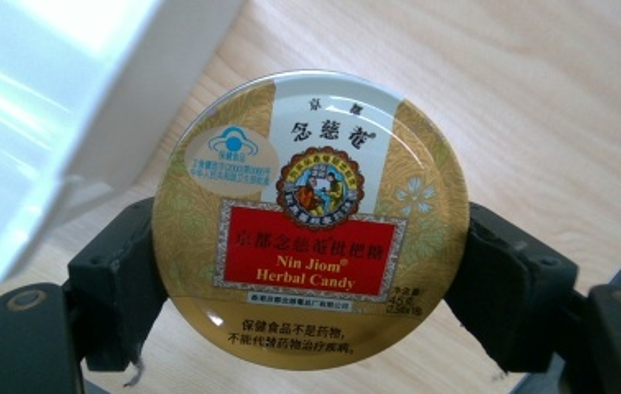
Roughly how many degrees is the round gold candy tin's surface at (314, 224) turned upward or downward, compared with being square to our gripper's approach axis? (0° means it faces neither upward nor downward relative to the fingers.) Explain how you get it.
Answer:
Normal (right, down, forward): [0.11, 0.26, -0.96]
Fingers: [-0.11, -0.31, 0.95]
Result: 3 degrees up
